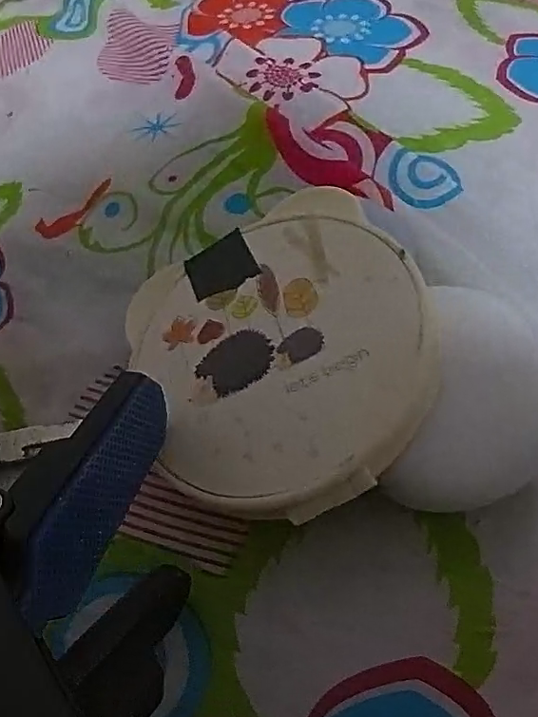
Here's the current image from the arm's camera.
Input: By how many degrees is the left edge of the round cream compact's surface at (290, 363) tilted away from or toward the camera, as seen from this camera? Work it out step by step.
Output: Normal (right, down, forward): [-0.44, -0.47, -0.77]
Result: 27 degrees away from the camera
